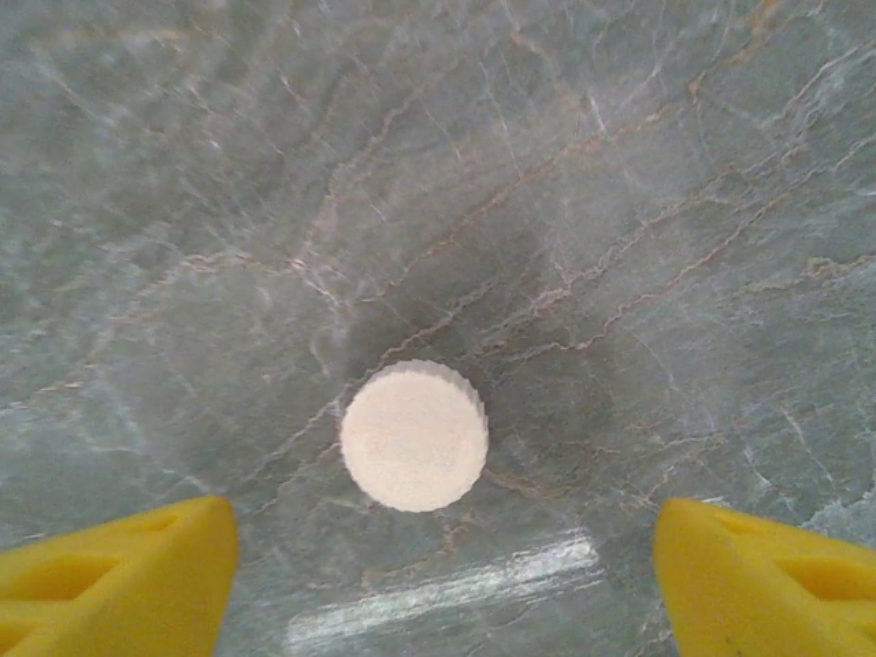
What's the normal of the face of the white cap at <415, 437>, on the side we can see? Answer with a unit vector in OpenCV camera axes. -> (-0.12, 0.13, -0.98)
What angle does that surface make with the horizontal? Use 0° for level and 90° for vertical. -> 2°
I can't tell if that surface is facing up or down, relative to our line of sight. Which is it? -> down
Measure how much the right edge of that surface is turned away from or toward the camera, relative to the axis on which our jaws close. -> toward by 6°
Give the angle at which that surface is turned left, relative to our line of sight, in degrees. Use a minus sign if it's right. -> 10
